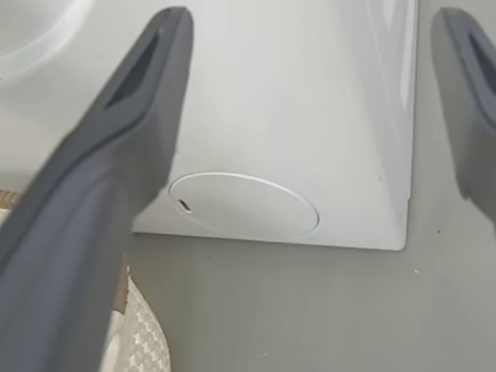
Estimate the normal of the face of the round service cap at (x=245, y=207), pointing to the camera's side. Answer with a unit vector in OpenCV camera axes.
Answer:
(-0.21, 0.89, -0.41)
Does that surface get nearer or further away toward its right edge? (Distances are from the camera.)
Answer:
Nearer.
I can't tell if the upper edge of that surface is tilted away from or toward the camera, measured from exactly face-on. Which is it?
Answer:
Toward.
